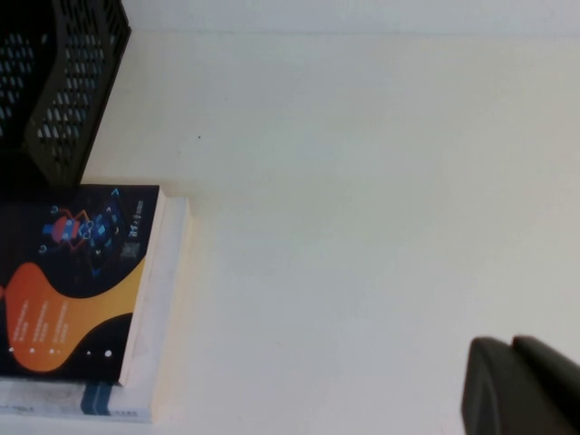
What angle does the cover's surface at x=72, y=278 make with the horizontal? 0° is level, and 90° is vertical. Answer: 2 degrees
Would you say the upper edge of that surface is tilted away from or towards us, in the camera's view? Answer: away from us
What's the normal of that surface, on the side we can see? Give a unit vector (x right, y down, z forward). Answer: [-0.01, -0.51, -0.86]
